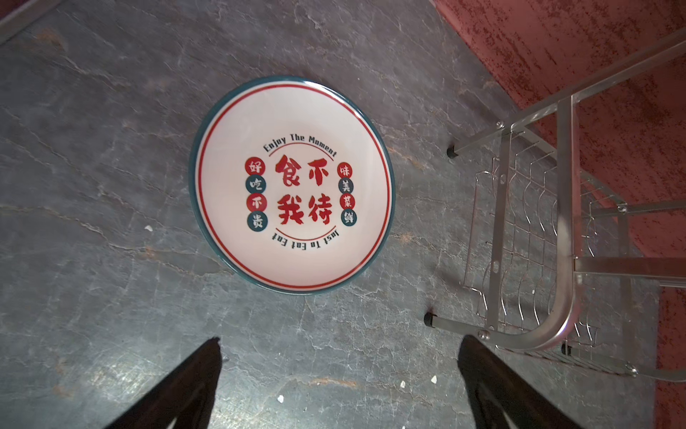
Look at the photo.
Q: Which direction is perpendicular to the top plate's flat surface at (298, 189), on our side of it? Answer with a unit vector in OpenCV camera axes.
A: x=0.41, y=-0.14, z=-0.90
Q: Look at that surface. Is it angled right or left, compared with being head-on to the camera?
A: right
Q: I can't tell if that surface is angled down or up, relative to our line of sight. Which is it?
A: up
